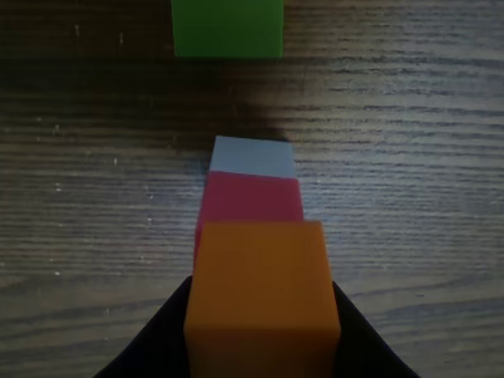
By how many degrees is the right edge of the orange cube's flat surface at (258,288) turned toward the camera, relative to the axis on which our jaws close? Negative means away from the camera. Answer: -2
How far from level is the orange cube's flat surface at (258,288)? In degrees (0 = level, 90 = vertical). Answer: 78°
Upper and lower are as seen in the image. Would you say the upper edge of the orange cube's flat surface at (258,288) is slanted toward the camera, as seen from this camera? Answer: no
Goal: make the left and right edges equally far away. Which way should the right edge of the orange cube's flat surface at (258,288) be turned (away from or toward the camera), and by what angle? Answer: turn it 4° toward the camera
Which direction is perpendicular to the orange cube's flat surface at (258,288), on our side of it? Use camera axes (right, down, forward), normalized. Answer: [0.05, -0.72, -0.70]
